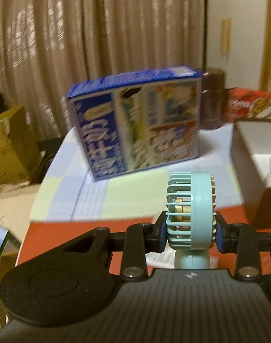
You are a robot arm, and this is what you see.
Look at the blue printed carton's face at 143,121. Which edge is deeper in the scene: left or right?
the right edge
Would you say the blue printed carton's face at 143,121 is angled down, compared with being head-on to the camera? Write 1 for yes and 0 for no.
1
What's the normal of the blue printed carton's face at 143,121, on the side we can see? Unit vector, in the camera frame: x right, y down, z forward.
x=0.15, y=0.63, z=-0.76
